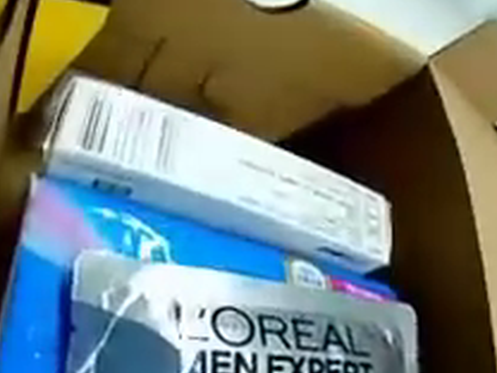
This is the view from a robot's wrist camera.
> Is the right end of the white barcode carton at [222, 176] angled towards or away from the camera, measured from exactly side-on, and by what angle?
away by 22°
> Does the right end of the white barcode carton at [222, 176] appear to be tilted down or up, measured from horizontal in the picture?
down
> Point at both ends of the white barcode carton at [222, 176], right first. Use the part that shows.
[395, 245] and [44, 122]
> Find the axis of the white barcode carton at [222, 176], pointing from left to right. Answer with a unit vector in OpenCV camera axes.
x=0.87, y=0.31, z=0.38
